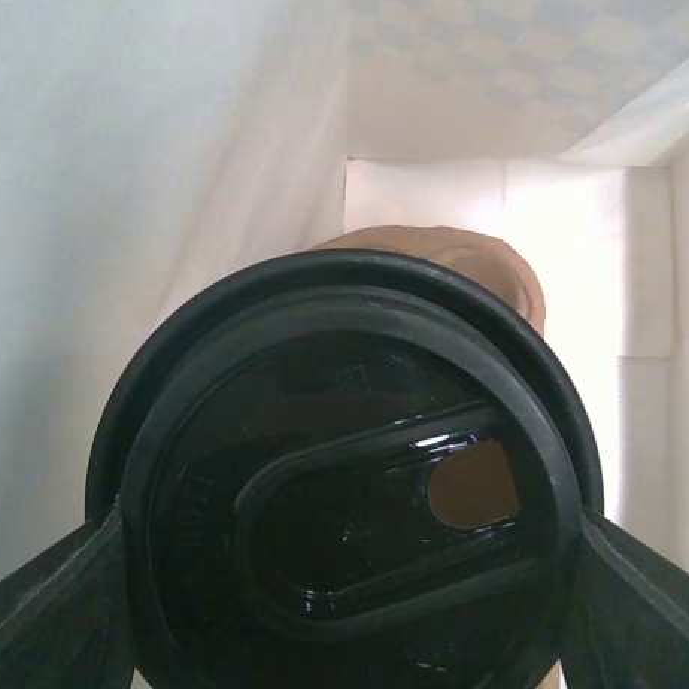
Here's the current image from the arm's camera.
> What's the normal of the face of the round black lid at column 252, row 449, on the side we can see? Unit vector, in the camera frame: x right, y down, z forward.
x=0.06, y=0.05, z=-1.00
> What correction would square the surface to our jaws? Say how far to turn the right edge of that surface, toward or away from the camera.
turn it 3 degrees toward the camera
